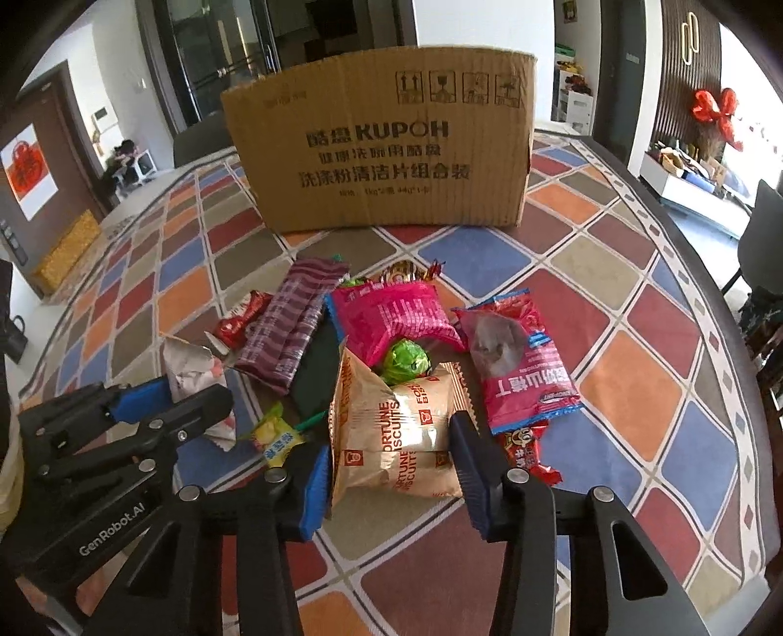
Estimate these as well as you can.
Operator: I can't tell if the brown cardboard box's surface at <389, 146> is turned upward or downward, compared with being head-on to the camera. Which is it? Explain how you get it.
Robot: Normal (right, down, forward): (-0.12, 0.79, -0.60)
Result: down
